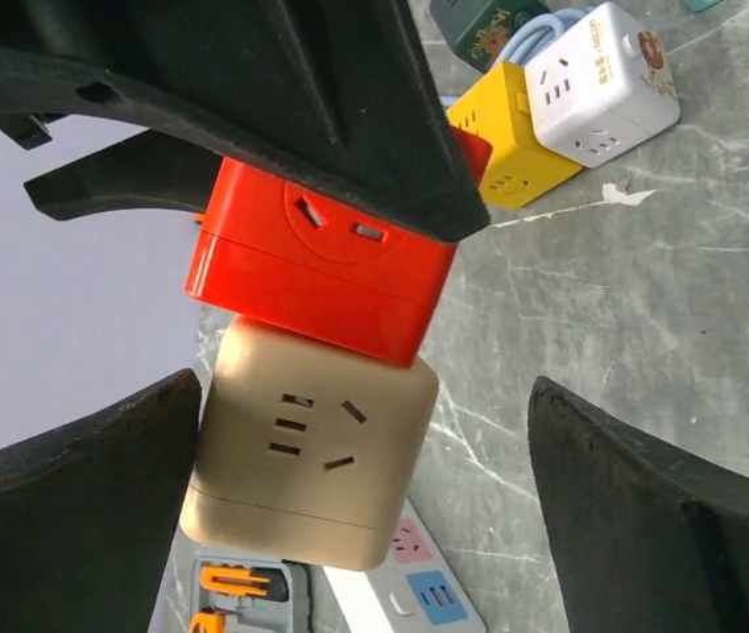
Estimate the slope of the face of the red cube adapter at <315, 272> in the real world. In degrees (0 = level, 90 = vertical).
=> 60 deg.
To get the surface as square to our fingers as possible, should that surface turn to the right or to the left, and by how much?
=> Turn it 12 deg left.
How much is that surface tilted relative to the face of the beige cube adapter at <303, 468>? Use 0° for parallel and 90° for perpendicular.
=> 1 deg.
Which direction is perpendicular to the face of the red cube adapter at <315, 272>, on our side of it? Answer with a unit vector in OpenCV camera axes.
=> [0.12, 0.15, -0.98]
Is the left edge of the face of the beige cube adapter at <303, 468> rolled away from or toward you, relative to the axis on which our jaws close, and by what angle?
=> 7 deg toward.
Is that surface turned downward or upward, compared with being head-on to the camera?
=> Down.
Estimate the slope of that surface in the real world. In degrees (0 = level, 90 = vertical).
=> 59 deg.
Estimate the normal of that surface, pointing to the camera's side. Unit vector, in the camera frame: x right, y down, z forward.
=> [0.10, 0.16, -0.98]
